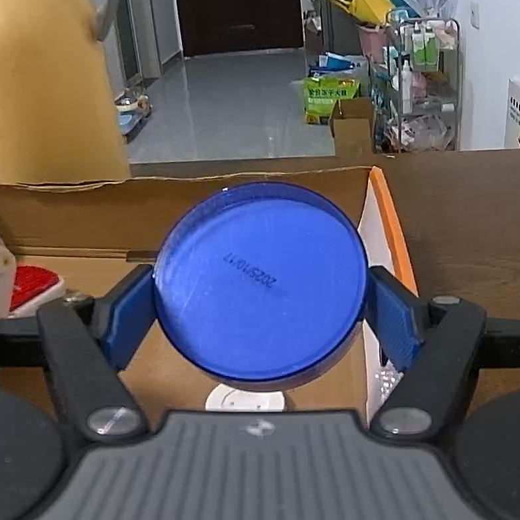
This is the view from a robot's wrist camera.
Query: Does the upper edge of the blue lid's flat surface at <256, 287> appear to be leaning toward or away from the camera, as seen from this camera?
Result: away
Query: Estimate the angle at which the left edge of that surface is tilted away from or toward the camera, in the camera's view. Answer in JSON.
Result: {"direction": "away", "degrees": 6}
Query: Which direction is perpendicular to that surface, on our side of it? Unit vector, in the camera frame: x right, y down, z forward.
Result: (-0.09, -0.50, -0.86)
